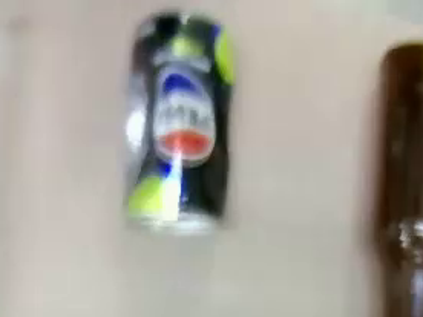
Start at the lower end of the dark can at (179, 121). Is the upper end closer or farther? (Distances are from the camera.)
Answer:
farther
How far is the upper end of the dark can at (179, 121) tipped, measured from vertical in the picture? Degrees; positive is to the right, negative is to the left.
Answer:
3
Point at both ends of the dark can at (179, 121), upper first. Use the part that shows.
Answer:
(186, 13) and (173, 230)
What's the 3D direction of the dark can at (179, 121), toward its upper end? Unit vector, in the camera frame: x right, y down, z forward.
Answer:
(0.04, -0.96, 0.27)
